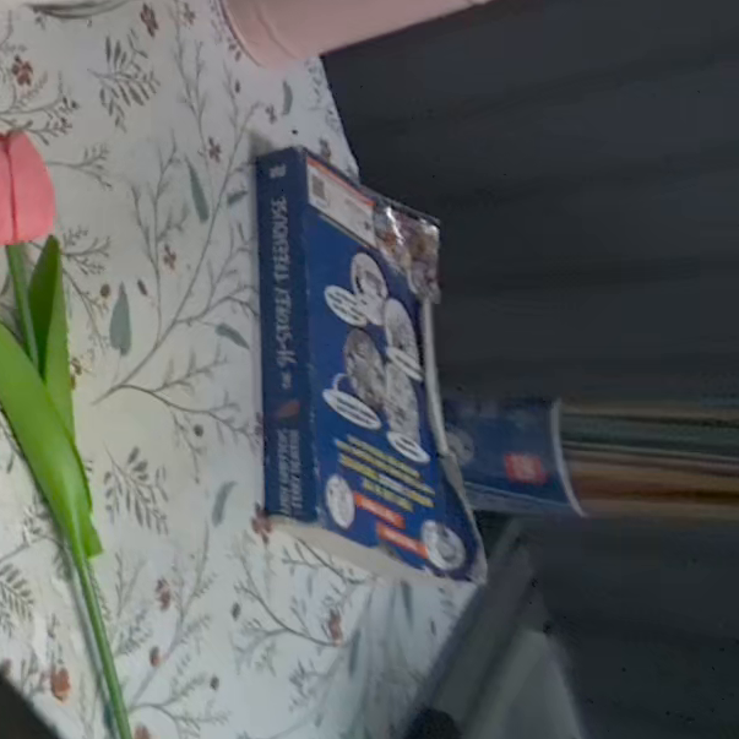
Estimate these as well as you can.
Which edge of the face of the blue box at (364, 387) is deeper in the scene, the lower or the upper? upper
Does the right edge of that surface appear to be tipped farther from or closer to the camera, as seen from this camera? farther
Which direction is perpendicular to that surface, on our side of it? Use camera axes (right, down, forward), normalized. (0.91, -0.12, -0.39)
